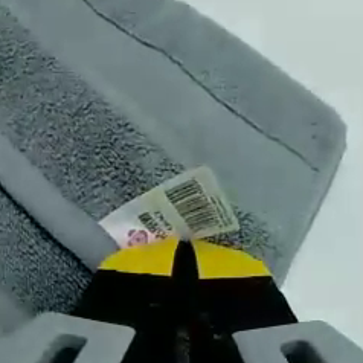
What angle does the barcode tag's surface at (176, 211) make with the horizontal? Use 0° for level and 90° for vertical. 16 degrees
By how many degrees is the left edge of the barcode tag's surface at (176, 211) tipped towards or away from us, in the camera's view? towards by 6 degrees
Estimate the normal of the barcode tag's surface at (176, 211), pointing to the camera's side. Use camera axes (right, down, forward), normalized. (0.12, -0.19, -0.97)
